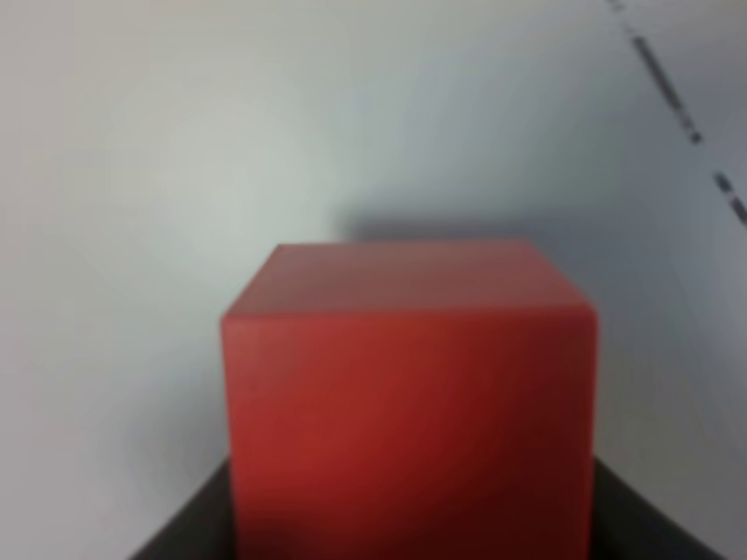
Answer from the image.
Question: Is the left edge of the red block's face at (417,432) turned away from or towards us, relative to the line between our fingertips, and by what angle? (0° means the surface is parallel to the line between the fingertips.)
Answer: 0 degrees.

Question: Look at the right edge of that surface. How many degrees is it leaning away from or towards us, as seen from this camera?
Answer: 4 degrees away from us.

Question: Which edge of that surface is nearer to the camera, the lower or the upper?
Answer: The upper edge.

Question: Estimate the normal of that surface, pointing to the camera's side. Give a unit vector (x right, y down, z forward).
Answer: x=0.00, y=0.24, z=-0.97

